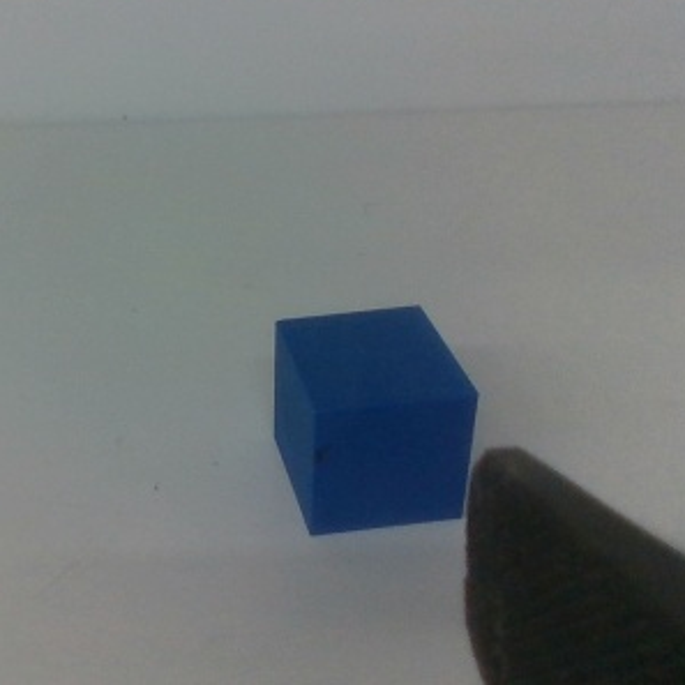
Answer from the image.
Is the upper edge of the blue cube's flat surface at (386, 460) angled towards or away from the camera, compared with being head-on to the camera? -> towards
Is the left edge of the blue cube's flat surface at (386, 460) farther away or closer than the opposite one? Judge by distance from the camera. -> closer
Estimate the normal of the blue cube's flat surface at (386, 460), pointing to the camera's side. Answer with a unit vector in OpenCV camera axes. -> [0.23, 0.60, -0.76]
